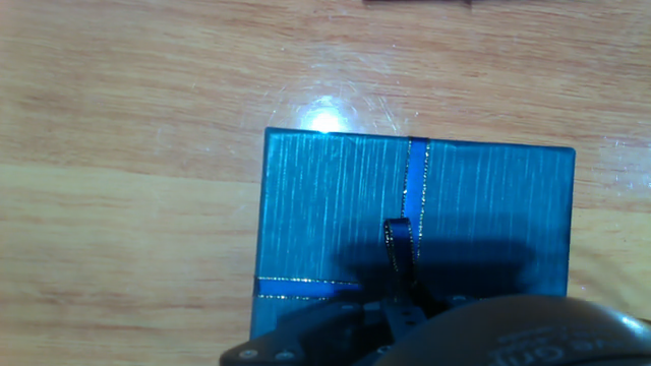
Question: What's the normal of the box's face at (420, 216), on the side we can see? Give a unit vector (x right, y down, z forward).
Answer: x=-0.03, y=-0.07, z=-1.00

